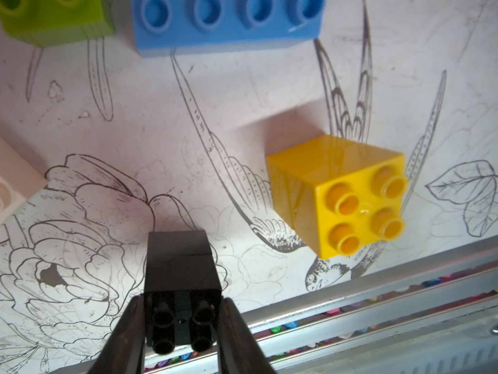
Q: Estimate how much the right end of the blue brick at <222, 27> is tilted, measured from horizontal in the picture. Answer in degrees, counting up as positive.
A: 2
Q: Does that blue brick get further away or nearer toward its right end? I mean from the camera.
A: further away
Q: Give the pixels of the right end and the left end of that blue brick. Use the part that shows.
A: <321, 23> and <134, 30>
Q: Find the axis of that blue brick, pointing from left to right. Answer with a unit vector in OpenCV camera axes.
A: (0.94, -0.07, 0.34)
